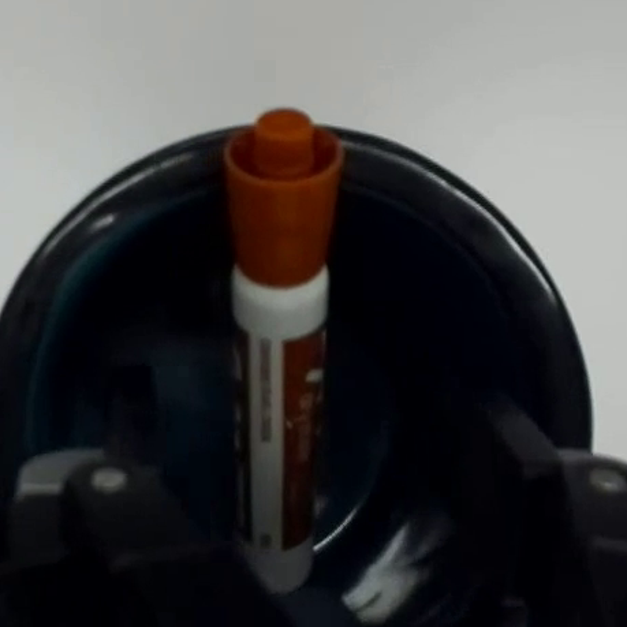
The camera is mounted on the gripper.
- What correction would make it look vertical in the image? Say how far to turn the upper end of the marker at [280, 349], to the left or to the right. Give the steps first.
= Ends: upper [282, 109]; lower [279, 592]
Result: 0°
